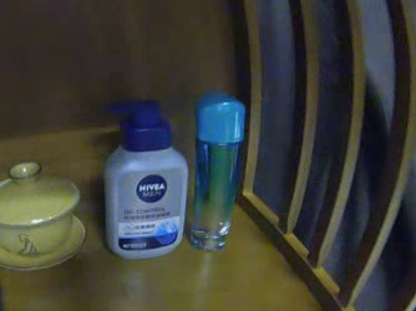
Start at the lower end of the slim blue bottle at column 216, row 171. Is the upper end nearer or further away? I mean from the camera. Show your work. Ends: upper column 219, row 92; lower column 205, row 250
Axis, lower to upper (right, down, forward): [0.08, -0.90, -0.42]
Result: nearer
